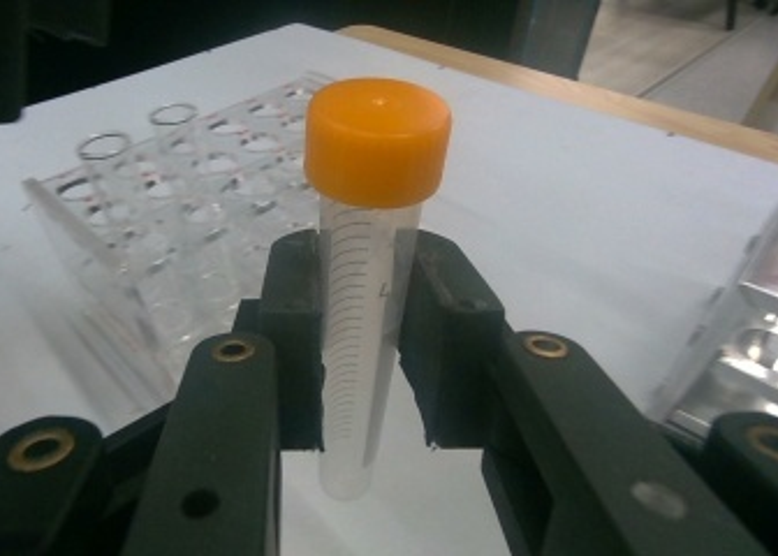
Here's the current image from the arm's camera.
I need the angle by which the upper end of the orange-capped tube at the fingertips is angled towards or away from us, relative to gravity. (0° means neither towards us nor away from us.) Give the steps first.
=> Ends: upper <379, 79>; lower <347, 499>
Axis, lower to upper (right, down, forward): [0.09, -0.78, -0.62]
Up: [0.06, -0.73, -0.68]
Result: away by 4 degrees
